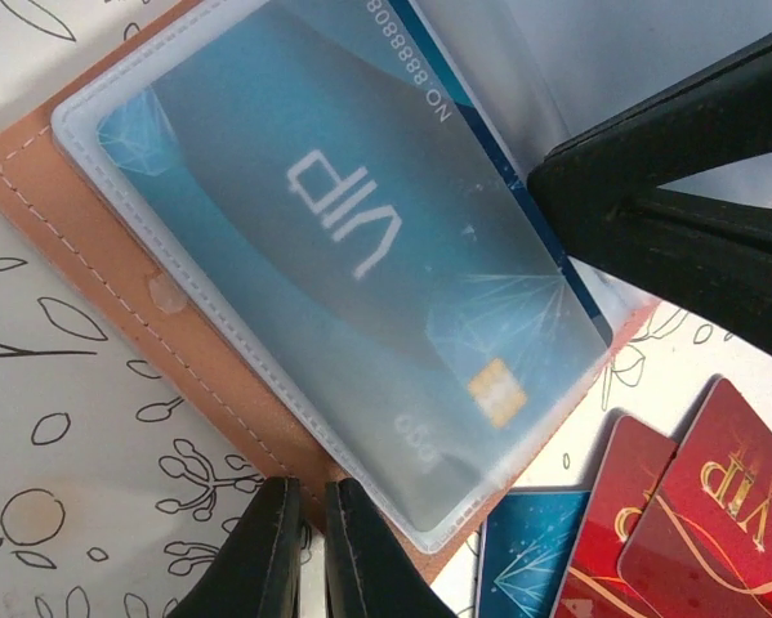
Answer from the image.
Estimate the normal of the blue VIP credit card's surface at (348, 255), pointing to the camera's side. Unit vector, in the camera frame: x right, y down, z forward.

[0.41, 0.06, -0.91]

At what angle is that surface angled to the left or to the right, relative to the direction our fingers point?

To the right by 18°

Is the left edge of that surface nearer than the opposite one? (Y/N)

Y

